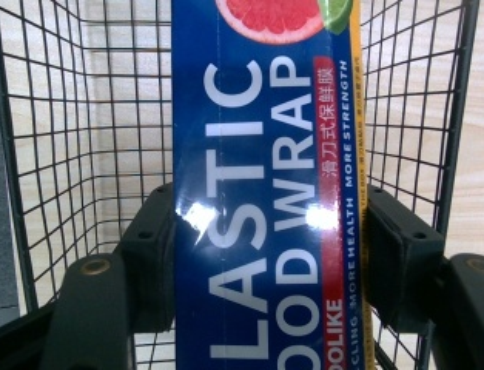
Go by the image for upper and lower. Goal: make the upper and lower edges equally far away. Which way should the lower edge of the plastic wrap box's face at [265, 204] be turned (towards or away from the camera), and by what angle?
Turn it 3 deg towards the camera.
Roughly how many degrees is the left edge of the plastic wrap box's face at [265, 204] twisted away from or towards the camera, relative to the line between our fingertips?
2 deg away from the camera.
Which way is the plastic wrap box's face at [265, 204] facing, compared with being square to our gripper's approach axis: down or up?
Up.
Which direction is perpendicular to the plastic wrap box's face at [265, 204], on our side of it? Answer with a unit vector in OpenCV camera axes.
[-0.02, 0.00, -1.00]
